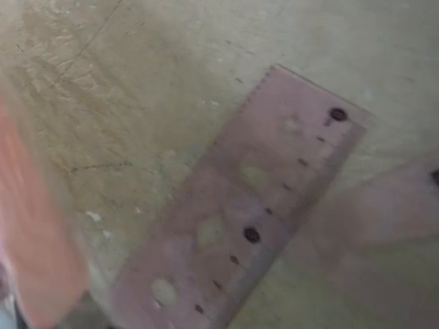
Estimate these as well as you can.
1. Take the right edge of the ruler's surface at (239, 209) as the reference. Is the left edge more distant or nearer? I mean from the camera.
Nearer.
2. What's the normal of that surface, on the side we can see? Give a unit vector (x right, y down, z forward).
x=0.23, y=-0.04, z=-0.97
